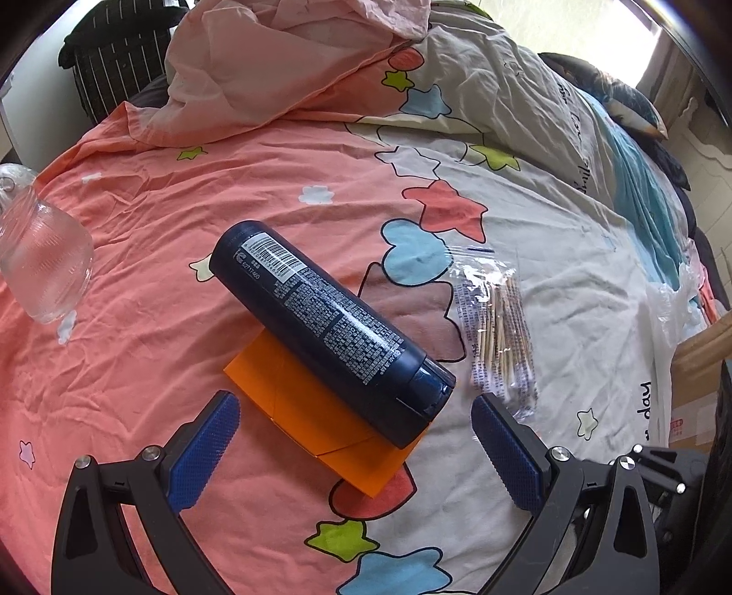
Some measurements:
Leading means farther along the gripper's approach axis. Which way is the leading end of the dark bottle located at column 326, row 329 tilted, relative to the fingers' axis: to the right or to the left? To the left.
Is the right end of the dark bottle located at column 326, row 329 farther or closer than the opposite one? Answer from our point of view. Closer.
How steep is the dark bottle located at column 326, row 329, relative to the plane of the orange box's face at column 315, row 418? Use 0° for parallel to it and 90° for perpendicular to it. 1 degree.
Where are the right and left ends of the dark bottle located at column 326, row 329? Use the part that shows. column 431, row 423 and column 225, row 231
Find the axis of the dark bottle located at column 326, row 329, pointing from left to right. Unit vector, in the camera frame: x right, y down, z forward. x=0.74, y=0.64, z=-0.21
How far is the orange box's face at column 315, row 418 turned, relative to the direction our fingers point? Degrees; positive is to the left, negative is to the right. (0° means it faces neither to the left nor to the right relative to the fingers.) -6
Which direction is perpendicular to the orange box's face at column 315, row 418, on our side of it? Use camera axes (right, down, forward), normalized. x=0.13, y=-0.43, z=-0.89
